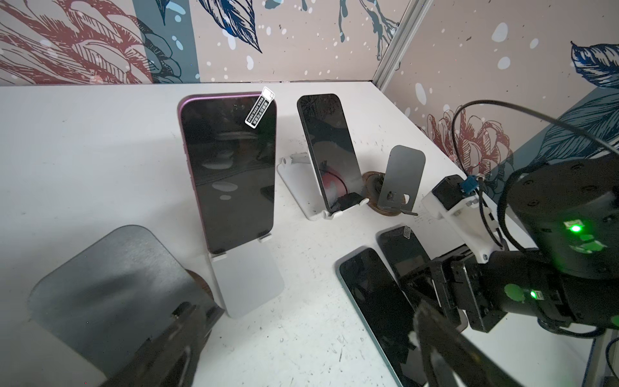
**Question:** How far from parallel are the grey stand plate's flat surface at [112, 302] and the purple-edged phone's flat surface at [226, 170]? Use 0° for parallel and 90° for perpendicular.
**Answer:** 43 degrees

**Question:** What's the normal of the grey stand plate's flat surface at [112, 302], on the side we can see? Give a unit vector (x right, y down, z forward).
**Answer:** (0.68, -0.16, -0.72)

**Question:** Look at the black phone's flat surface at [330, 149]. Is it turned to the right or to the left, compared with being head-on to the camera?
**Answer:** right

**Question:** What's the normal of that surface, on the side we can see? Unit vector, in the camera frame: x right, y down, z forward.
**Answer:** (0.52, -0.06, -0.85)

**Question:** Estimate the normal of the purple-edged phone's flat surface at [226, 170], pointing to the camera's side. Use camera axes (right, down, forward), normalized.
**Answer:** (0.56, 0.55, -0.62)

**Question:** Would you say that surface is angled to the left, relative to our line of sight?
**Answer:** no

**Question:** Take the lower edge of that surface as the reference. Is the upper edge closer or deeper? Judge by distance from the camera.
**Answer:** closer

